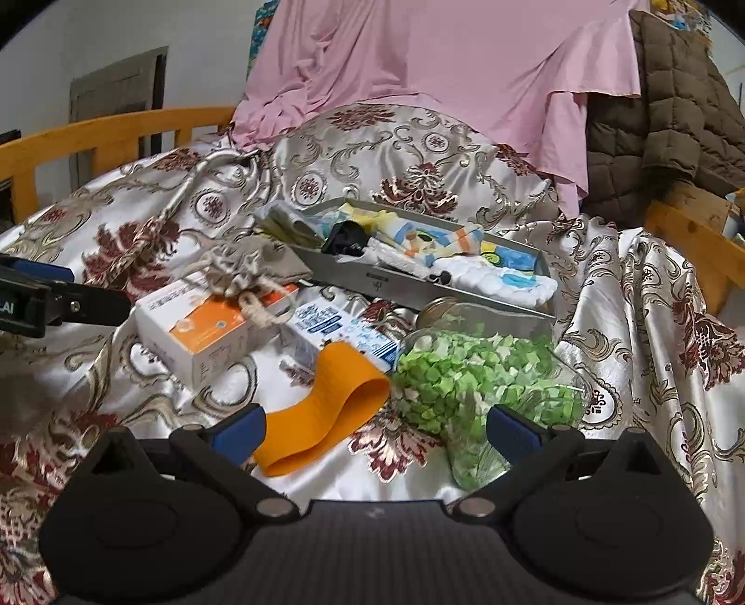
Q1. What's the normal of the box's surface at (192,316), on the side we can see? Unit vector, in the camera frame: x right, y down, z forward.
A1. (0.32, -0.78, -0.54)

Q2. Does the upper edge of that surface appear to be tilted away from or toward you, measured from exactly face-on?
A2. Away.

